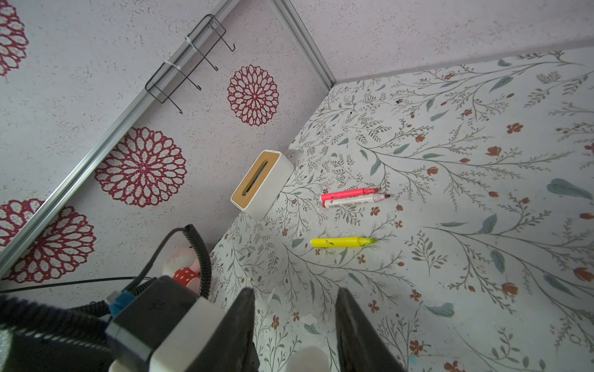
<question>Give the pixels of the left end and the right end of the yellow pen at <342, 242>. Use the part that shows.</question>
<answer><310, 243> and <375, 242></answer>
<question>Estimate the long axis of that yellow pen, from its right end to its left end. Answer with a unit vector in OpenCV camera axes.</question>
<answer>x=-0.77, y=0.18, z=0.61</answer>
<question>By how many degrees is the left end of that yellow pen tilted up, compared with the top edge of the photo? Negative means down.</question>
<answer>-1</answer>
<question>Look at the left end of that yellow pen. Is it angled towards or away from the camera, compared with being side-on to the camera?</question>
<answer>away</answer>
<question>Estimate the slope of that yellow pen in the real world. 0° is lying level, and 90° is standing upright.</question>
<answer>2 degrees</answer>
